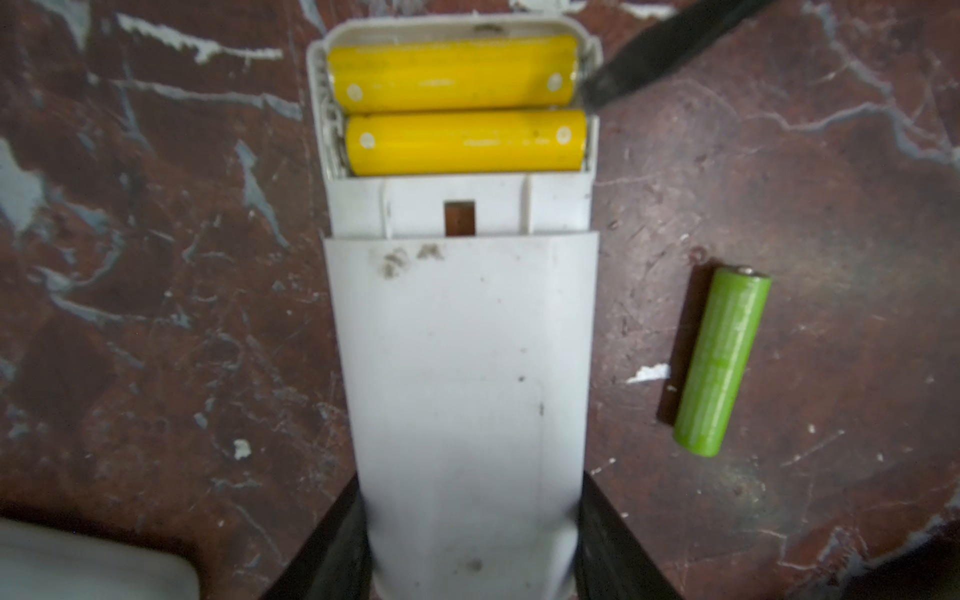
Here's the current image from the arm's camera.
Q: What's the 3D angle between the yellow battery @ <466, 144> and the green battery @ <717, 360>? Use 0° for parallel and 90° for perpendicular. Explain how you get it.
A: Ends: left <345, 145>; right <585, 142>
Axis, right to left (right, down, forward): (-1.00, 0.01, 0.01)
Other ends: upper <742, 266>; lower <692, 452>
Other axis, lower to upper: (0.07, -0.96, -0.28)
Result: 86°
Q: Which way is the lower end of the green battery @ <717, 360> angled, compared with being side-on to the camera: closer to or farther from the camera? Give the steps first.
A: Ends: lower <692, 452>; upper <742, 266>
Axis, upper to lower (right, down, forward): (-0.07, 0.96, 0.28)
Result: Farther
